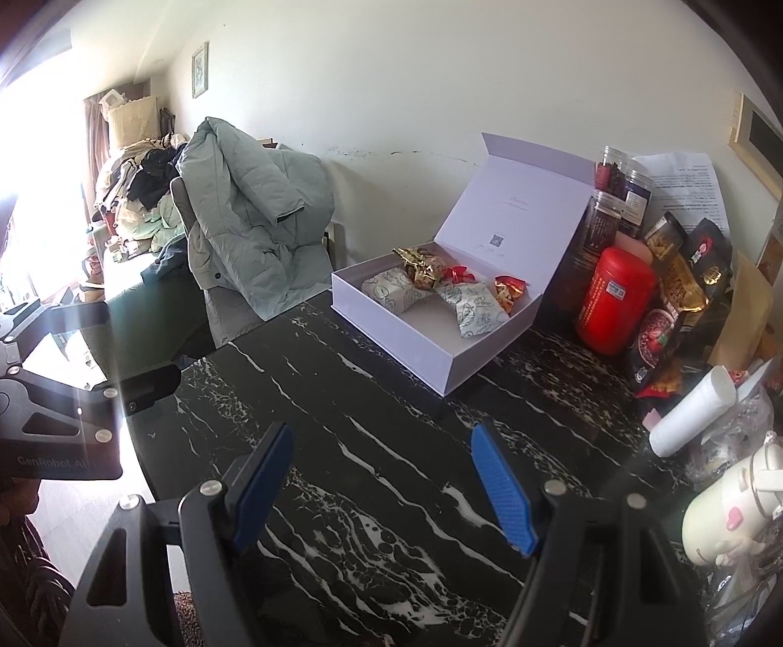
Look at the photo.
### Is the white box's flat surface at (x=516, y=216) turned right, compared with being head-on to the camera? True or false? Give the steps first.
Normal (right, down, forward): [-0.54, -0.23, -0.81]
Result: False.

